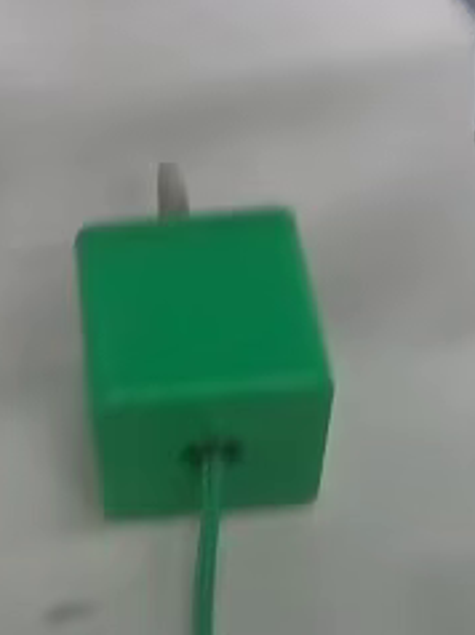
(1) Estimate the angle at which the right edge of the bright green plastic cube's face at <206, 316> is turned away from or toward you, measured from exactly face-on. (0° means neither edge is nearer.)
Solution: away from me by 1°
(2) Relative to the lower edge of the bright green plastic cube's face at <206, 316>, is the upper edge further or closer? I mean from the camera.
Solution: further
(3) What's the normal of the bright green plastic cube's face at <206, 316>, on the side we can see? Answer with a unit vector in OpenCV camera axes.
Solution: x=0.03, y=-0.61, z=-0.79
